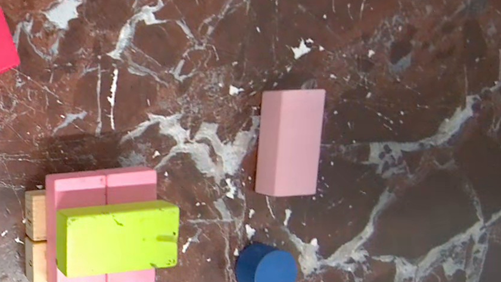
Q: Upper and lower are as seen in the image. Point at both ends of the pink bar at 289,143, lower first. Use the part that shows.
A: 286,197 and 292,90
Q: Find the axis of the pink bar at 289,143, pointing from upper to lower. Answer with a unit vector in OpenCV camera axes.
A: [-0.02, 0.99, 0.11]
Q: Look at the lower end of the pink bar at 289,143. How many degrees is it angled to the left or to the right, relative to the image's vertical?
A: Left by 3°
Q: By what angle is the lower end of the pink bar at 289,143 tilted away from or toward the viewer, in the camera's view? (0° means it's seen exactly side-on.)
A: Away by 7°
